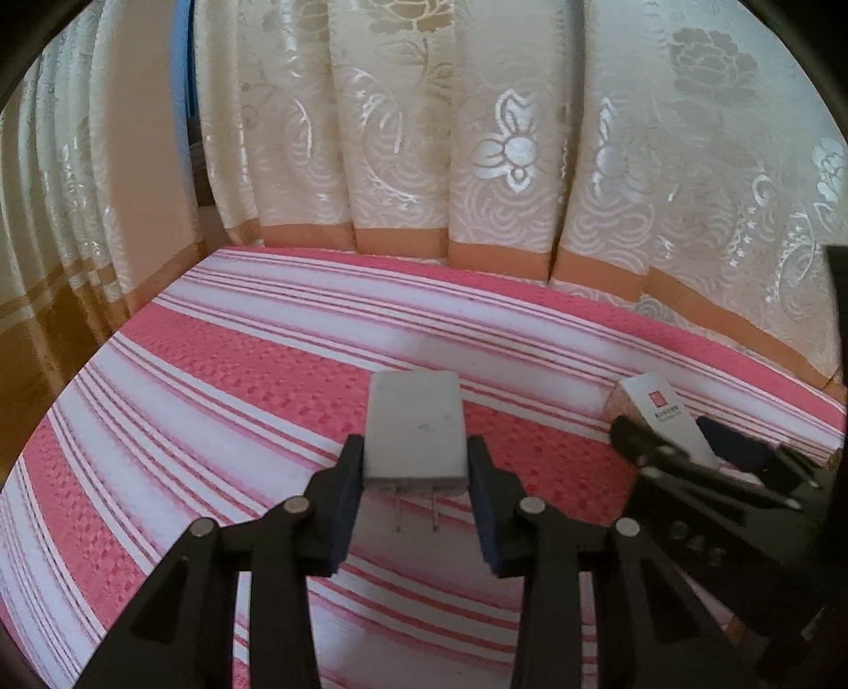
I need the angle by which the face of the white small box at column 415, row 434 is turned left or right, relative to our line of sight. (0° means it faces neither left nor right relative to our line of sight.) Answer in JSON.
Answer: {"direction": "left", "degrees": 3}
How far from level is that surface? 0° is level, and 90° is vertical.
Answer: 4 deg
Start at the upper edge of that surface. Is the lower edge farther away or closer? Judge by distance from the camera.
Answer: Closer
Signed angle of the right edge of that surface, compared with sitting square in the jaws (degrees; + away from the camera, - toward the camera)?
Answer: -3
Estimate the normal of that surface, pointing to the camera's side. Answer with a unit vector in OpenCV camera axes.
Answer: x=-0.02, y=-0.72, z=-0.69
